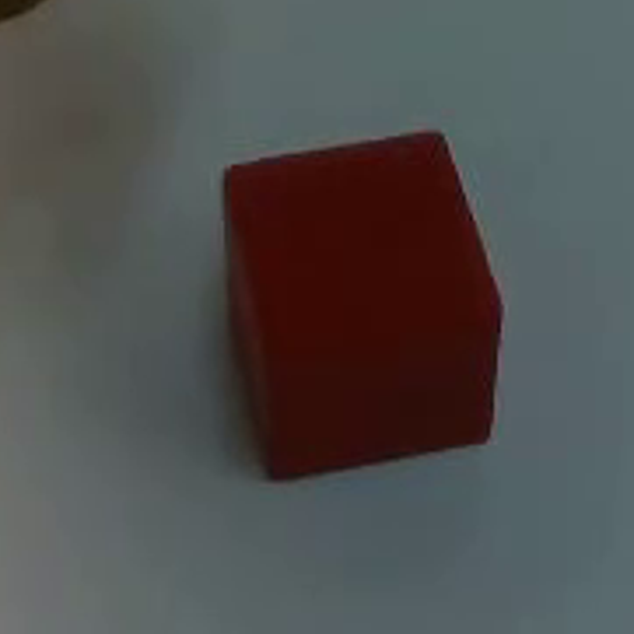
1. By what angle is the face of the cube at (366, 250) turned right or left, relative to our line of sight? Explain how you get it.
Normal (right, down, forward): x=-0.02, y=-0.56, z=-0.83
Result: 0°
